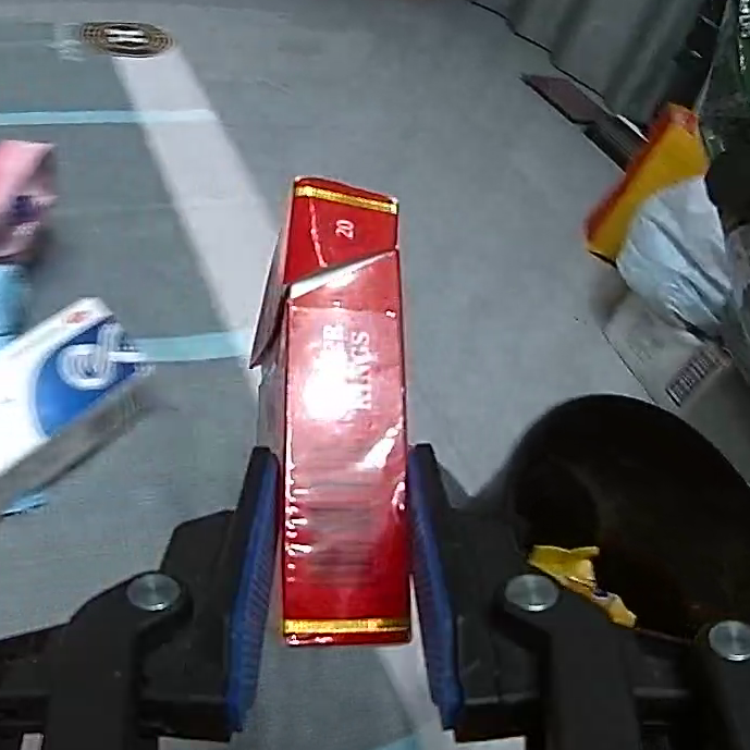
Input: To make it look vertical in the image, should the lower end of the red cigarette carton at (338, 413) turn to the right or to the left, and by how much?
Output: Turn it left by 2 degrees.
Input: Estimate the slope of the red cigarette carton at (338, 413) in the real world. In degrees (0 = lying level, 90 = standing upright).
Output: 21 degrees.
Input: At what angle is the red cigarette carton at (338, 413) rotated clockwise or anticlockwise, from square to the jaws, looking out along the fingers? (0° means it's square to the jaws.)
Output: Anticlockwise by 2 degrees.
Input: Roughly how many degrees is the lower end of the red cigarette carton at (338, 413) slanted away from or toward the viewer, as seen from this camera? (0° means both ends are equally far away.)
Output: Toward by 16 degrees.
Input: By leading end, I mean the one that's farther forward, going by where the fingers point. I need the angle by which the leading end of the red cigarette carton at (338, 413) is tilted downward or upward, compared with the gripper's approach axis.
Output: Up by 51 degrees.
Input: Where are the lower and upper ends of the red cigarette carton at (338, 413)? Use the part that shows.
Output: (344, 647) and (332, 177)
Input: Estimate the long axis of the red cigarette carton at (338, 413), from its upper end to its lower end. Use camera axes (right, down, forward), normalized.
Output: x=0.04, y=0.95, z=-0.30
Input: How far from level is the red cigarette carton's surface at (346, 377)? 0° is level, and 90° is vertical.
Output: 21 degrees.
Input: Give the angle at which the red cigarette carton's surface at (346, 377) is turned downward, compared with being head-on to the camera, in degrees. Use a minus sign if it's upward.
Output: -18
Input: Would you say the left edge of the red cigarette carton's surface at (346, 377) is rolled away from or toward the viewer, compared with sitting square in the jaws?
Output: Toward.
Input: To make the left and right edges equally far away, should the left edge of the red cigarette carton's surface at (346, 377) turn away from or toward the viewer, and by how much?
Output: Turn it away from the viewer by 15 degrees.
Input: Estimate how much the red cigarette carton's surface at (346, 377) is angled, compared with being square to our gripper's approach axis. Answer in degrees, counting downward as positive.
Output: -40
